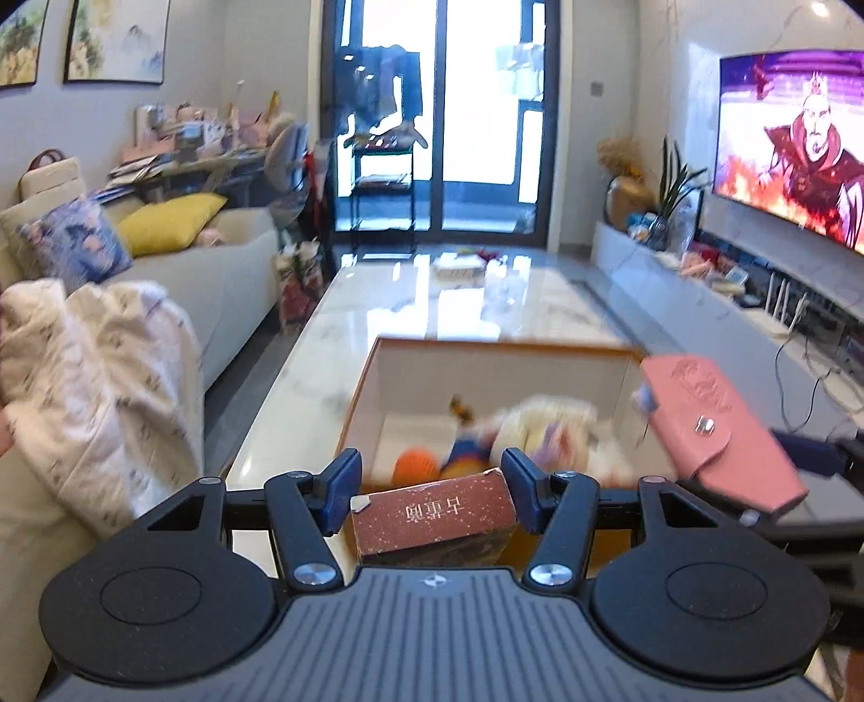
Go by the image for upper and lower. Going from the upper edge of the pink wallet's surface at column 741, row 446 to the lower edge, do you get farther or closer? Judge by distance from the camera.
Closer
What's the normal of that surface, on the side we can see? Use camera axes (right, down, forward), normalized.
x=0.06, y=-0.71, z=-0.70
